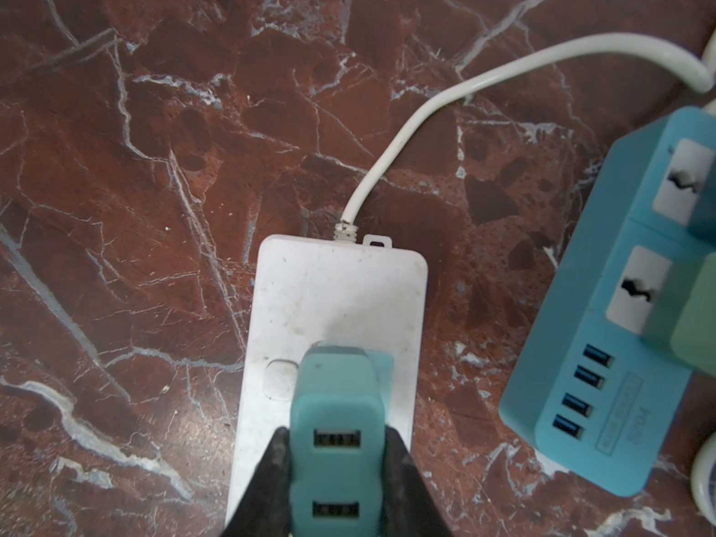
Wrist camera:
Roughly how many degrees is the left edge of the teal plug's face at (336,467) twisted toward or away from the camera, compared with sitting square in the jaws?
1° toward the camera
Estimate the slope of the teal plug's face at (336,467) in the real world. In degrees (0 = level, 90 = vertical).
5°
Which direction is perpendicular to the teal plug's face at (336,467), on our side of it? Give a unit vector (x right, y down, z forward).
(0.11, -0.01, -0.99)
